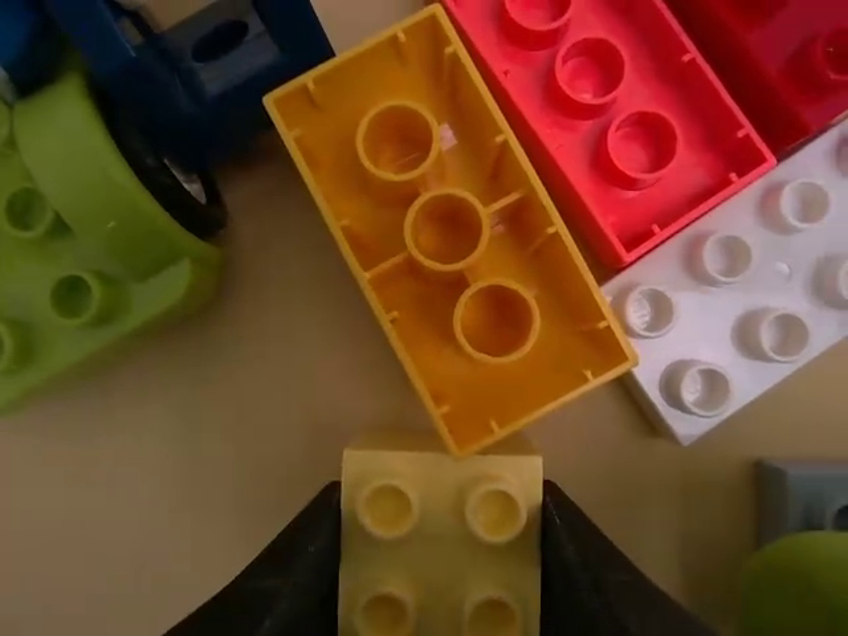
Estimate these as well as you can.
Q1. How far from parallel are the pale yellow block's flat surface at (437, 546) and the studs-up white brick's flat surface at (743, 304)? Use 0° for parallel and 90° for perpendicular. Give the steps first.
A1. Normal (right, down, forward): [-0.05, -0.09, -0.99]
Other normal: [-0.07, -0.03, -1.00]
Result: 4°

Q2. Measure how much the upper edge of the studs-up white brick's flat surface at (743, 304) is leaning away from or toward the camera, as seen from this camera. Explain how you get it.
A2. Normal (right, down, forward): [-0.07, -0.03, -1.00]
Result: 3° away

